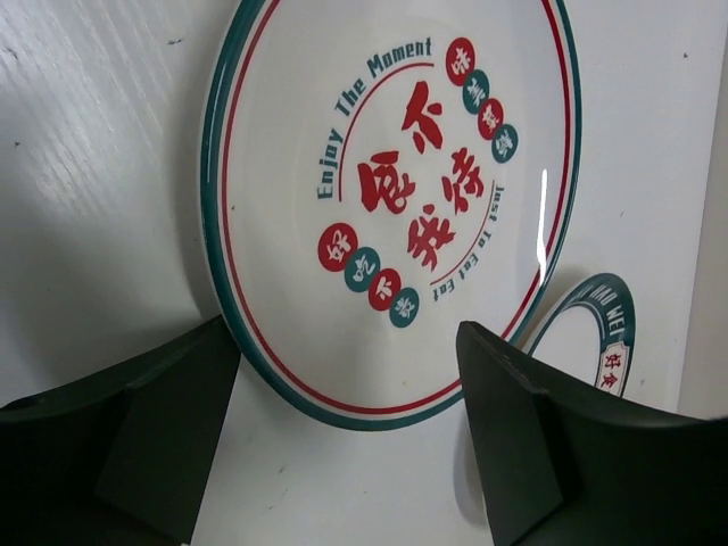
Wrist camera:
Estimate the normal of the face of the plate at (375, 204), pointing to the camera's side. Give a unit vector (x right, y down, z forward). x=0.65, y=0.23, z=-0.73
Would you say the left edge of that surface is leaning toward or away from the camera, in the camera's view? toward
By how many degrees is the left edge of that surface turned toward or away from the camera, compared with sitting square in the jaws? 41 degrees toward
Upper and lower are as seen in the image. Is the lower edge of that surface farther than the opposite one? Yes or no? yes
